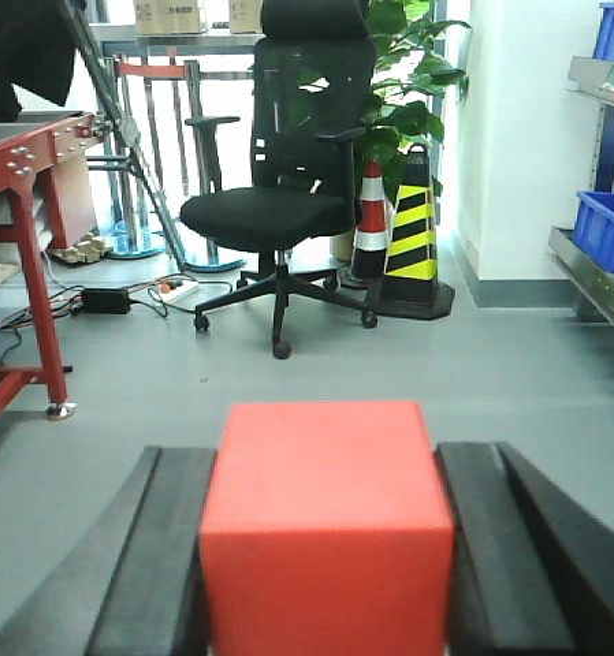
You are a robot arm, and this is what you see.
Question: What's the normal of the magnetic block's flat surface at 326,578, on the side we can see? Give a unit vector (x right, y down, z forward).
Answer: [-0.02, 0.33, -0.94]

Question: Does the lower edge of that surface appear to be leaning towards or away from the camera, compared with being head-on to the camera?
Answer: away from the camera

